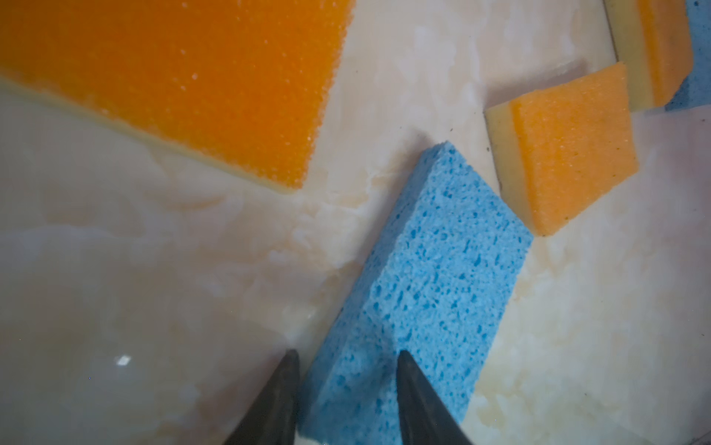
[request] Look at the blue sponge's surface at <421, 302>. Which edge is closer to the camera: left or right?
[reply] Left
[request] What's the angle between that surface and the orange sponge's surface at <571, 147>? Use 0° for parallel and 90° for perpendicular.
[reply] 2 deg
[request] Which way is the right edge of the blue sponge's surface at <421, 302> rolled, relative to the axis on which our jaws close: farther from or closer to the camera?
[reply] Farther
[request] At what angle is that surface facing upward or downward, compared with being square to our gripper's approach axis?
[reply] Up by 26 deg
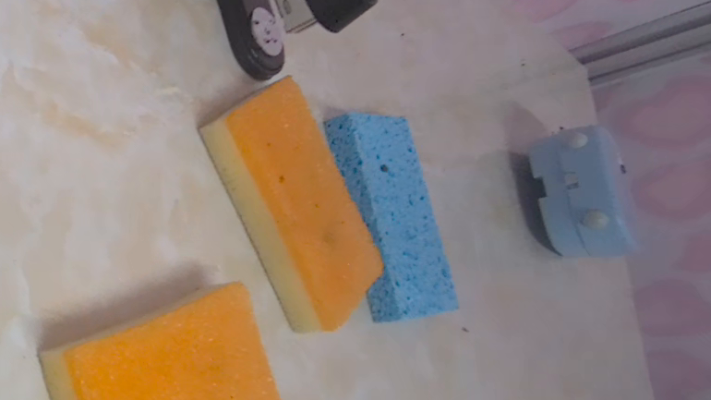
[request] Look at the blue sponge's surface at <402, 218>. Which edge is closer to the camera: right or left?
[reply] Left
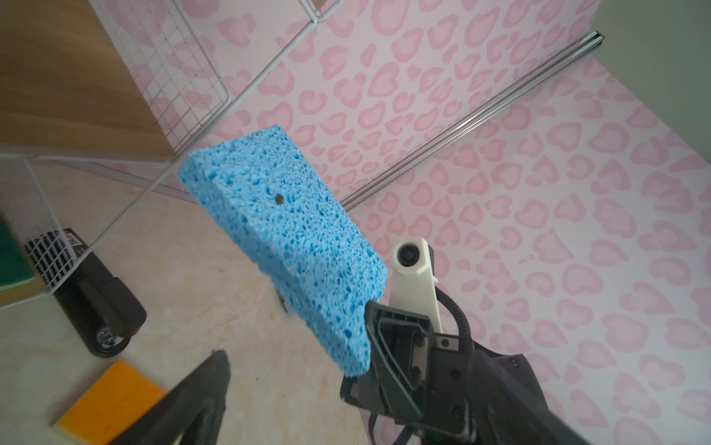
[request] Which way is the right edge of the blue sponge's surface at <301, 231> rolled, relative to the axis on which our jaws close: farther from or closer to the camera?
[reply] Farther
